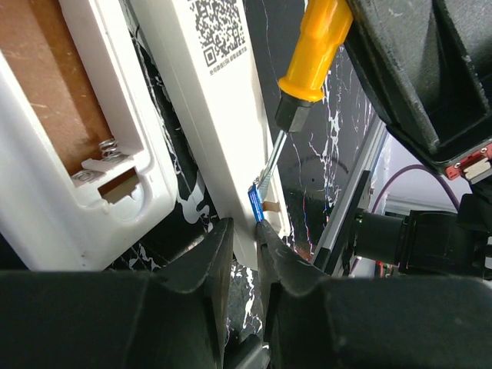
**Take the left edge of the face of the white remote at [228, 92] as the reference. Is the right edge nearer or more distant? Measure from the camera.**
More distant

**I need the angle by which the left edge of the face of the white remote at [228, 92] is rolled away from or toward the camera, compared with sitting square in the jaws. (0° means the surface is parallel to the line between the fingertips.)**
56 degrees toward

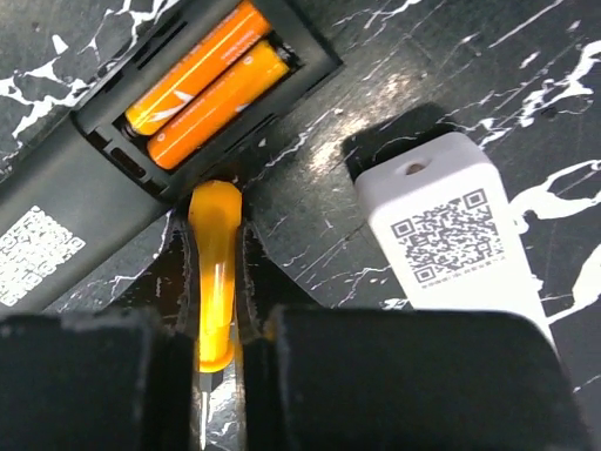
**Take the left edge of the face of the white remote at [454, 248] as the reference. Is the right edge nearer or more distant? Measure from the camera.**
More distant

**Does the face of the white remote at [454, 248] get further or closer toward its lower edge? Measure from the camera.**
Further

